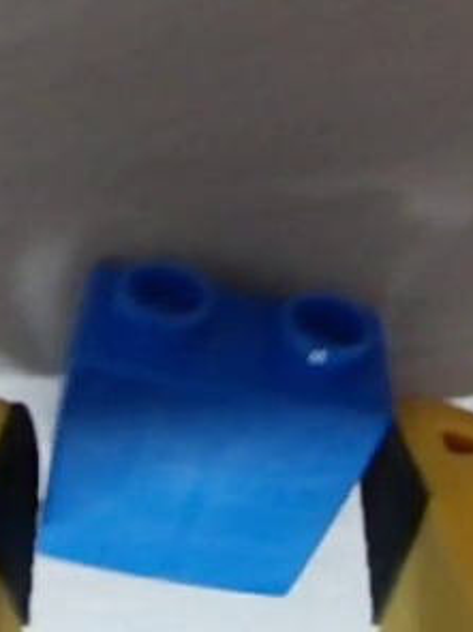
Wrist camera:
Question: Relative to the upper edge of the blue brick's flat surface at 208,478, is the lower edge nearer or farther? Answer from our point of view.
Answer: Farther

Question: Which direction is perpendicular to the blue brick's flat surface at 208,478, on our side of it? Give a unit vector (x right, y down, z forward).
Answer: x=-0.01, y=0.61, z=-0.79

